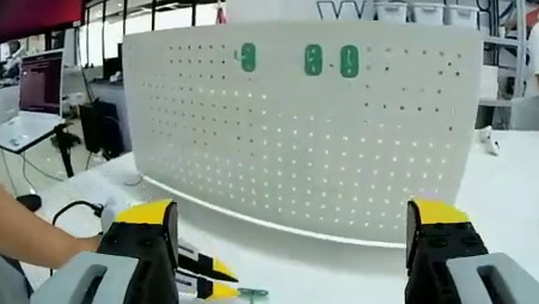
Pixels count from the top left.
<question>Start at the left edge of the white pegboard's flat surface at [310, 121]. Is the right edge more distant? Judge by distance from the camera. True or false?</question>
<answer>false</answer>
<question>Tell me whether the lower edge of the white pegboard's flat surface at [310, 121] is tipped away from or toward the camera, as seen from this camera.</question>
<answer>away</answer>
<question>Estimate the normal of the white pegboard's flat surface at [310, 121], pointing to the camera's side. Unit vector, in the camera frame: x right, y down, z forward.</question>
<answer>[-0.42, 0.38, -0.83]</answer>
